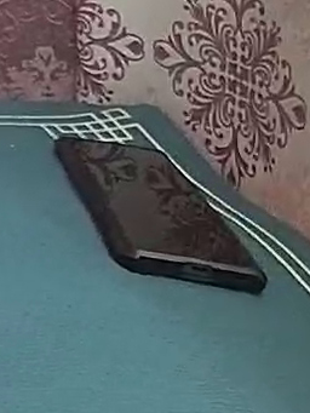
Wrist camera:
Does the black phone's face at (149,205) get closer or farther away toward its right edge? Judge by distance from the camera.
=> farther away
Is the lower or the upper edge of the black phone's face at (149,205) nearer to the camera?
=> lower
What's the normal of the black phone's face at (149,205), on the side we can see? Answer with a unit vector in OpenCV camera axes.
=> x=0.19, y=-0.92, z=-0.34
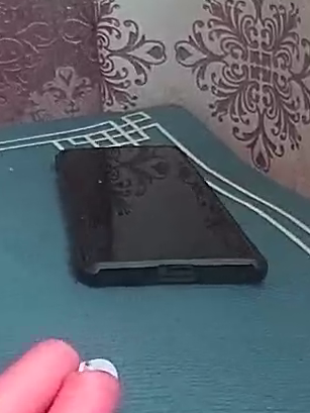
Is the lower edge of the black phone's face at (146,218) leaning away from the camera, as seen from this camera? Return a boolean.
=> false
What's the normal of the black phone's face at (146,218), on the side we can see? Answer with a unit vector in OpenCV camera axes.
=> x=0.01, y=-0.92, z=-0.38
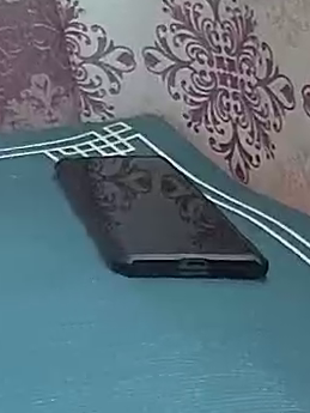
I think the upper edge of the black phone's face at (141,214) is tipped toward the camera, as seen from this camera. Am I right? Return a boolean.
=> false
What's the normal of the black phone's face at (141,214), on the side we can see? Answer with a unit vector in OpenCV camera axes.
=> x=0.00, y=-0.95, z=-0.32
